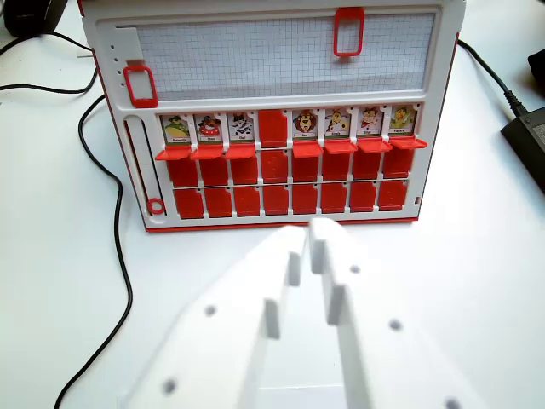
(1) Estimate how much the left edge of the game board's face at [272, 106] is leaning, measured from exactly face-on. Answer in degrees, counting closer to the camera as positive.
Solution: 1
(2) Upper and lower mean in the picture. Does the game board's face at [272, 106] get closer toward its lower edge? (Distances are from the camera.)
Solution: No
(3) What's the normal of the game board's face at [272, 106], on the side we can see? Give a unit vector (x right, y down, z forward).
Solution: x=0.02, y=0.52, z=-0.85
